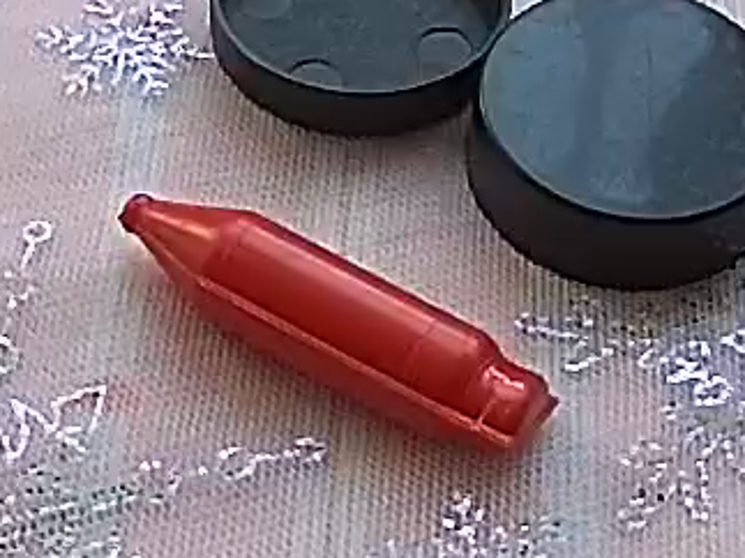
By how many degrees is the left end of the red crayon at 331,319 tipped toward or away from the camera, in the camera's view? 18 degrees away.
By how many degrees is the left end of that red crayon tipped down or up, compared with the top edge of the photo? 28 degrees up.
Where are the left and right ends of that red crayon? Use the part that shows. 122,208 and 542,428
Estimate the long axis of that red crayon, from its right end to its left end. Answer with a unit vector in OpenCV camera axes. [-0.85, -0.43, 0.30]
